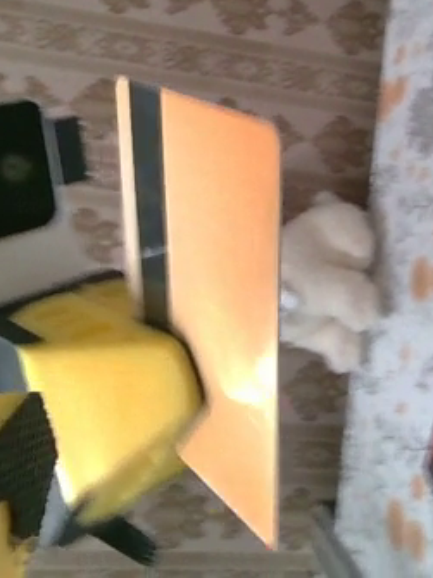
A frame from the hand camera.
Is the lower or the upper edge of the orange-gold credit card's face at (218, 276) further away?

Lower.

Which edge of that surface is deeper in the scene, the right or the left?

Left.

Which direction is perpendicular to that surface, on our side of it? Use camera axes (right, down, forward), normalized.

[-0.81, 0.29, -0.50]

